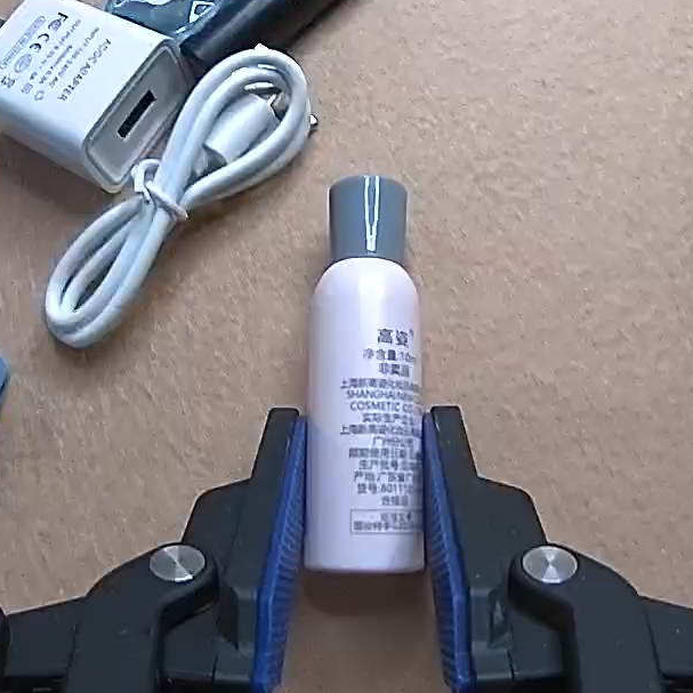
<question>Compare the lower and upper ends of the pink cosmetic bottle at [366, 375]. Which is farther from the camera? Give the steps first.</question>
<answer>Ends: lower [366, 574]; upper [366, 175]
Axis, upper to lower (right, down, forward): (-0.01, 0.87, -0.48)
Result: the upper end</answer>
